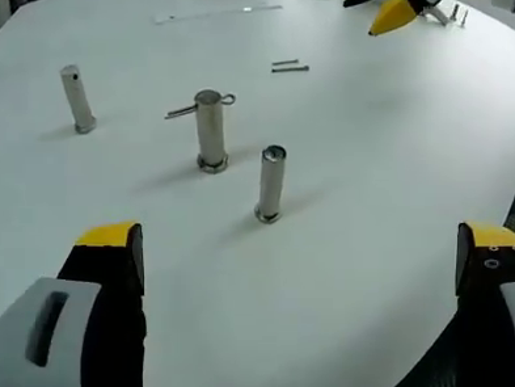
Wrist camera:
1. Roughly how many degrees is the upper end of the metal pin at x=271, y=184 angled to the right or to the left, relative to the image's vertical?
right by 6 degrees
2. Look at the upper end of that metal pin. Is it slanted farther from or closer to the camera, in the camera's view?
closer
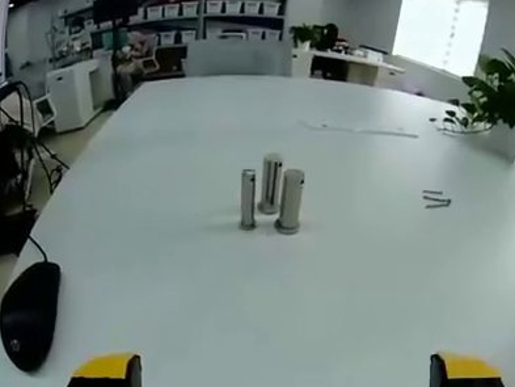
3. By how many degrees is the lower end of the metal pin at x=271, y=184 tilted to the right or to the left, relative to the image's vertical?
left by 6 degrees
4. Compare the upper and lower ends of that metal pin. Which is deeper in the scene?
lower
